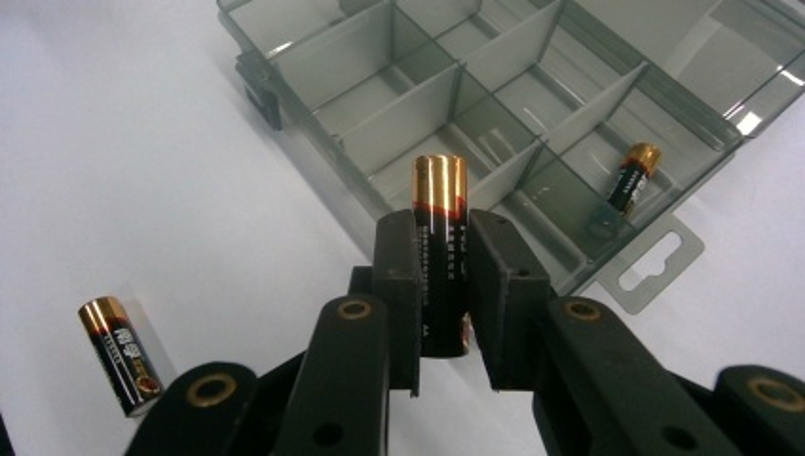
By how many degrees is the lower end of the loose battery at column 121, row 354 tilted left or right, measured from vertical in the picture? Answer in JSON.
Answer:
{"direction": "right", "degrees": 25}
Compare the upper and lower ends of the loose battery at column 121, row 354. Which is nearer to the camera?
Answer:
Lower.
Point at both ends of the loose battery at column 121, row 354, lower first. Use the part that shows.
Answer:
column 147, row 410 and column 95, row 298
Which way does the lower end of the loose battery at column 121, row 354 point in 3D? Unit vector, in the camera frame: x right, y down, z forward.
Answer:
x=0.59, y=0.75, z=-0.28
